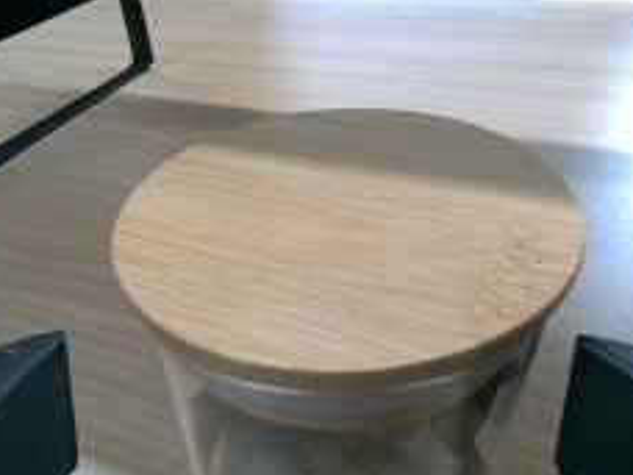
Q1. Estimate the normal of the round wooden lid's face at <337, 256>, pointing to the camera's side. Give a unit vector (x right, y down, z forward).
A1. x=-0.06, y=-0.82, z=-0.57

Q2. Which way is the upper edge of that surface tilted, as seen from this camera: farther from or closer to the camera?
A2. Farther.

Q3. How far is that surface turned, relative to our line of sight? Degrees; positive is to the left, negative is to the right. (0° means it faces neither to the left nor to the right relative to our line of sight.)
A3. 4

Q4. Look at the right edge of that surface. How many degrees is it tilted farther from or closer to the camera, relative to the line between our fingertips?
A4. Closer by 7 degrees.

